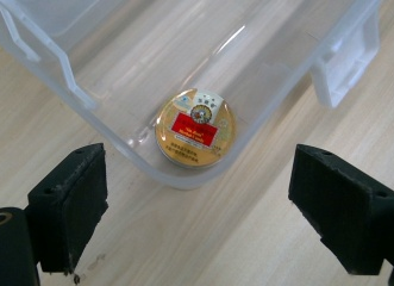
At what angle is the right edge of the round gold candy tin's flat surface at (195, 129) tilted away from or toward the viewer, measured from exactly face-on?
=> Away from the viewer by 3°.
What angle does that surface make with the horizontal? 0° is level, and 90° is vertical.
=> 2°.
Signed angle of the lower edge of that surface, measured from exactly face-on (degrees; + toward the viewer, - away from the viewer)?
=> 17
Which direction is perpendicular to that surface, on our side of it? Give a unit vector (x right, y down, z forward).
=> x=0.05, y=-0.24, z=-0.97
